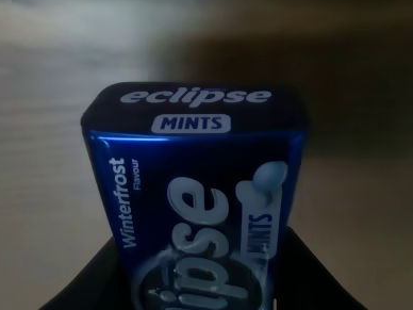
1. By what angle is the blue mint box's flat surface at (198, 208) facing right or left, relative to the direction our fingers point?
right by 1 degree
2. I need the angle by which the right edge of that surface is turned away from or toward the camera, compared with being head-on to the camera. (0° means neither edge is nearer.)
toward by 3 degrees
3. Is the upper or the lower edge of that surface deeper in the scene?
lower
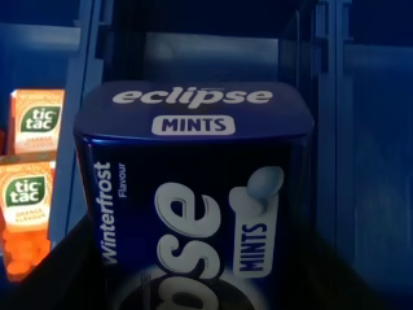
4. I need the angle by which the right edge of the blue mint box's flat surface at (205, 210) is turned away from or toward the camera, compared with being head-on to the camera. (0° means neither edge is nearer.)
away by 2 degrees
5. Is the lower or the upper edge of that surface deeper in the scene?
lower
